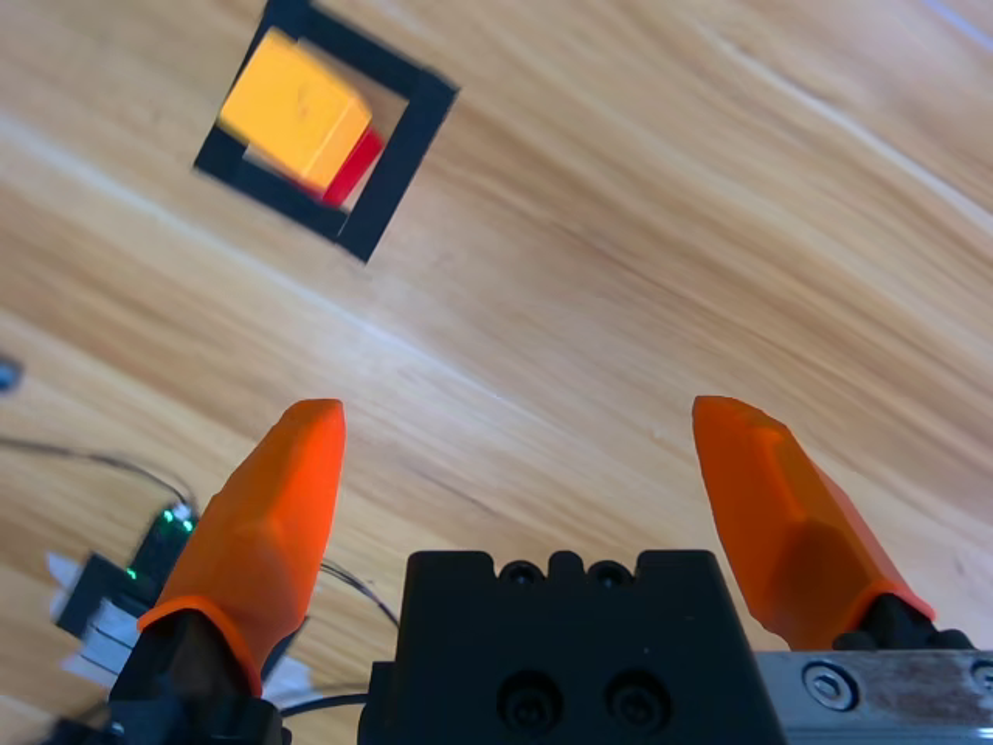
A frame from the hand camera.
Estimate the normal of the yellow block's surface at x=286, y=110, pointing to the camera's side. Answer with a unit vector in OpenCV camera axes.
[0.02, 0.18, -0.98]
